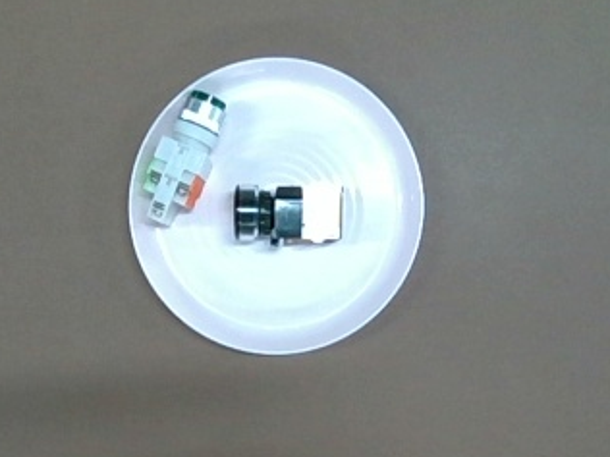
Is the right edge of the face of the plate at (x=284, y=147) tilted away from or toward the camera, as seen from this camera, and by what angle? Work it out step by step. Normal (right, down, forward): [0.01, -0.04, -1.00]
Result: 1° toward the camera
